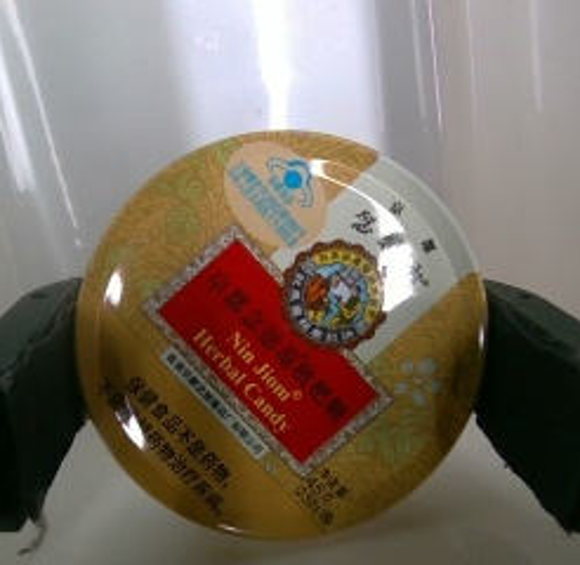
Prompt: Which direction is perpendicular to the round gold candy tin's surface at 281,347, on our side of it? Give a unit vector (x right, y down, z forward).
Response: [0.13, 0.12, -0.98]

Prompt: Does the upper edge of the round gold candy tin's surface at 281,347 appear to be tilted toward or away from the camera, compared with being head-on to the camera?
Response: Toward

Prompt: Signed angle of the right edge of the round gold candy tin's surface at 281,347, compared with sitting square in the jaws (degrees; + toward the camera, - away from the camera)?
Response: -1

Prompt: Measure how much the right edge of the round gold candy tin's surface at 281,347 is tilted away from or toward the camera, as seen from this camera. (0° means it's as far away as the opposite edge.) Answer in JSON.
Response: {"direction": "away", "degrees": 7}

